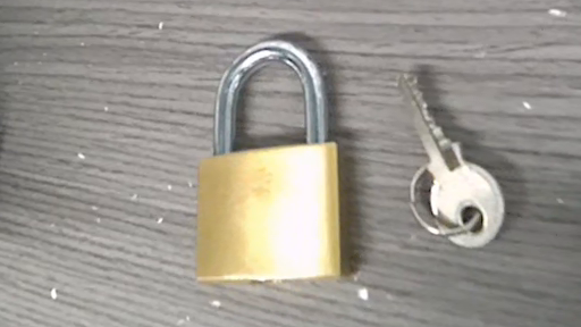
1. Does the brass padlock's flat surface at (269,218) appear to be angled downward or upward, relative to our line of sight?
up
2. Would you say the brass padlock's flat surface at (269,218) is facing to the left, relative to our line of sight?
yes
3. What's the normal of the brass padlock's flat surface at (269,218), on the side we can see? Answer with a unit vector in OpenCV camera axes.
[-0.41, -0.19, -0.89]
